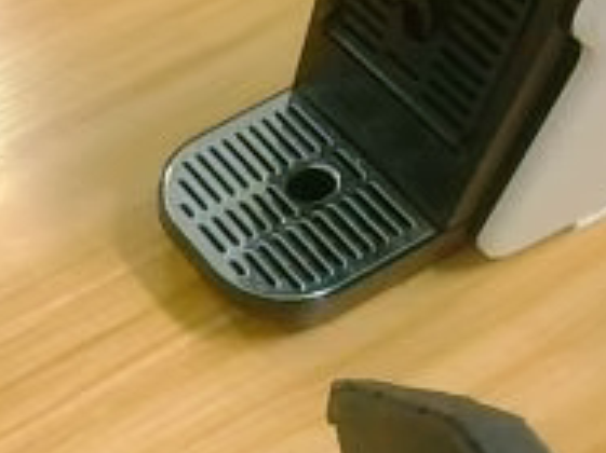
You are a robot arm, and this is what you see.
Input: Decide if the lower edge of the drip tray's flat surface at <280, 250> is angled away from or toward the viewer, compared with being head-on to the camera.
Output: Toward the viewer.
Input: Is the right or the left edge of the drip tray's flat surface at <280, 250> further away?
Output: The right edge.
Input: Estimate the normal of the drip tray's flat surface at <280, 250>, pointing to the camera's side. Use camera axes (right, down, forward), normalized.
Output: (0.22, -0.61, -0.76)
